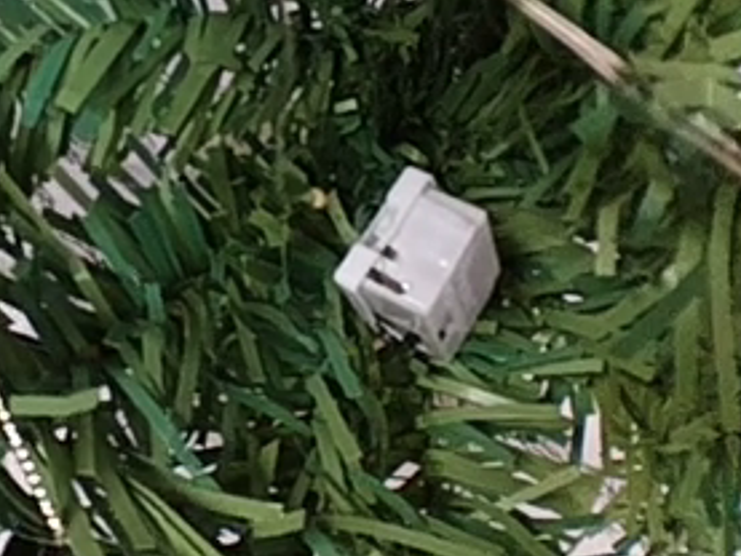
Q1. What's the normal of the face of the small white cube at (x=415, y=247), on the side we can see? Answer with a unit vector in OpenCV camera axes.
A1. x=0.03, y=-0.29, z=-0.96

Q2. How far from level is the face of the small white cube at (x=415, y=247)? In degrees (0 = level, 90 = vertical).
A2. 16°

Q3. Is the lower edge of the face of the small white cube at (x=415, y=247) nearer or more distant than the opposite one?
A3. nearer

